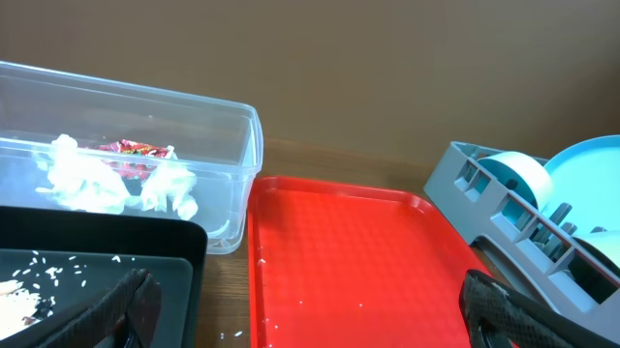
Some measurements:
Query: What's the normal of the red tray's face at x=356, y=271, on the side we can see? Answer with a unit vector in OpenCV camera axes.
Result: [0.24, -0.85, -0.47]
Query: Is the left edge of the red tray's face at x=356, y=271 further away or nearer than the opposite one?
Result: Nearer
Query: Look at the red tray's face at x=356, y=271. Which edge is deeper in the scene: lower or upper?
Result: The upper edge
